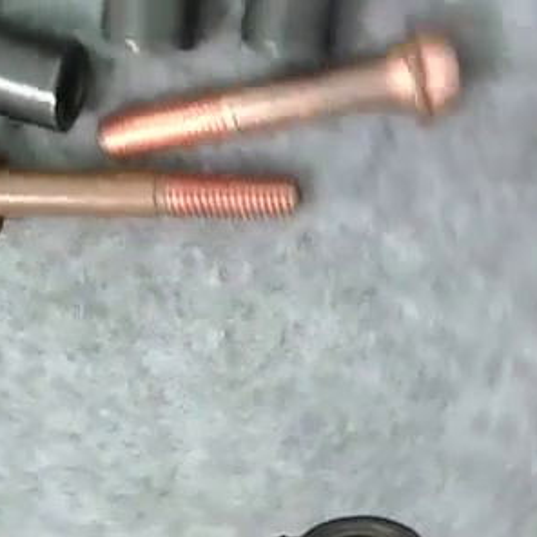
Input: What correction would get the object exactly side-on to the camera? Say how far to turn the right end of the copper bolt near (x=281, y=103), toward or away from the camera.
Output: turn it away from the camera by 14°
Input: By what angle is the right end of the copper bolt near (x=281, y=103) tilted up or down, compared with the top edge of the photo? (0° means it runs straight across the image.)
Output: up by 11°
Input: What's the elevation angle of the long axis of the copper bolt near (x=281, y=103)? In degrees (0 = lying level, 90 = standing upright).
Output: 4°
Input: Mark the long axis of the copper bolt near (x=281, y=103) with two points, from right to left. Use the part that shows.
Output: (x=459, y=67) and (x=99, y=140)
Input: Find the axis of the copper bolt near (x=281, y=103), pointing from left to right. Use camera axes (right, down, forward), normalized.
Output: [0.94, -0.17, -0.29]
